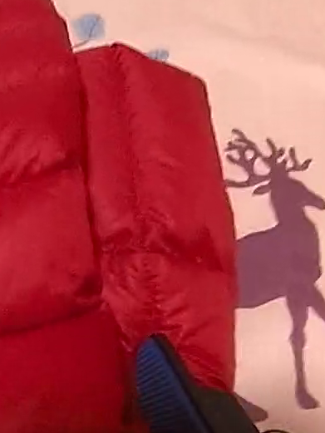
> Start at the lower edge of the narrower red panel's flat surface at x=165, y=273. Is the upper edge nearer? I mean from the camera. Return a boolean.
false
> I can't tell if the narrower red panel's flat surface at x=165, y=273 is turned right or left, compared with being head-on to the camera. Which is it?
right
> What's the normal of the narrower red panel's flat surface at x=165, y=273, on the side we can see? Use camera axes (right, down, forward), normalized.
(0.46, -0.51, -0.72)
